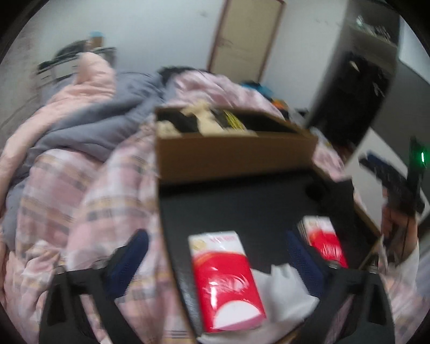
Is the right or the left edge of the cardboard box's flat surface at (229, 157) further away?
The right edge
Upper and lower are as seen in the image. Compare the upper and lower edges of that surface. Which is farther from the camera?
The lower edge
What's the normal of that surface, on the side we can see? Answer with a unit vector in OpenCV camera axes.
(0.34, 0.54, -0.77)
